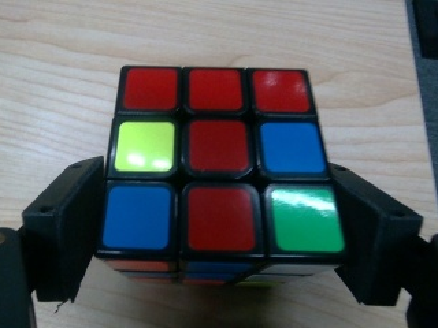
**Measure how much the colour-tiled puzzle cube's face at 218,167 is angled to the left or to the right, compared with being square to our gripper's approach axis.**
3 degrees to the left

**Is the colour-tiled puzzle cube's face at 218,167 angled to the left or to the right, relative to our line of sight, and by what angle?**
7 degrees to the right

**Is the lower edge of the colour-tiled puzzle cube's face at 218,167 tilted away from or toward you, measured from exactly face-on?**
Toward me

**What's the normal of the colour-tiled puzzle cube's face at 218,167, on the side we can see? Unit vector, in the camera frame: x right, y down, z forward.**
[0.11, -0.46, -0.88]

